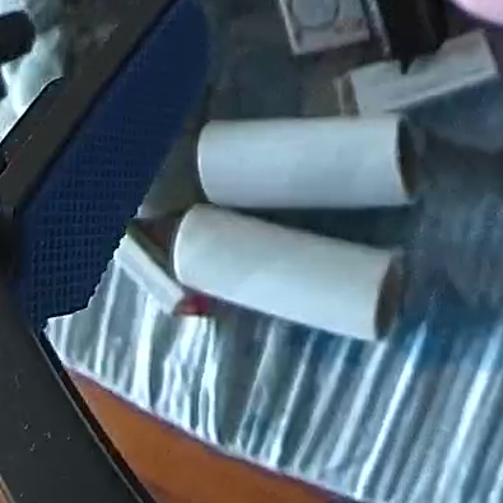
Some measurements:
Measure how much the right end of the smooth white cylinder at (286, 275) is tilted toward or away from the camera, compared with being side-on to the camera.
22° toward the camera
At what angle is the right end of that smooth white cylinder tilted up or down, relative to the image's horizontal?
17° down
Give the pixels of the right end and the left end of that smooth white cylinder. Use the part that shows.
(398, 304) and (176, 237)
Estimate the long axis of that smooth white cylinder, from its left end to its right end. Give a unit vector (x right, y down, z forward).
(0.87, 0.26, -0.41)
